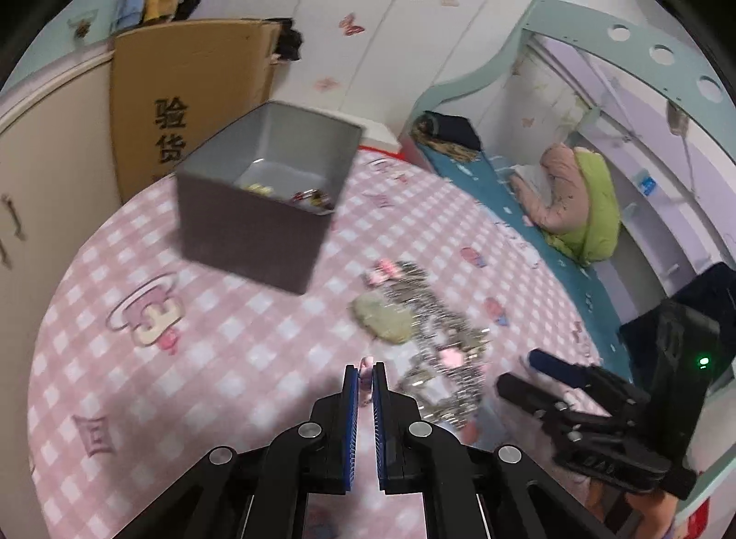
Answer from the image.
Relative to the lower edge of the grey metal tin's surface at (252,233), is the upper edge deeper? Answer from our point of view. No.
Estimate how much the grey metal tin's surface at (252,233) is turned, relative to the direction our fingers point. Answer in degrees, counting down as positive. 37
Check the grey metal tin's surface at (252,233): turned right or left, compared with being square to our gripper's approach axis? Left.
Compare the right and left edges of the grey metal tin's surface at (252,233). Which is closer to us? The right edge.
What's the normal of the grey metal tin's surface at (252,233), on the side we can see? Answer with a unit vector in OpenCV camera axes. [-0.10, 0.70, -0.71]
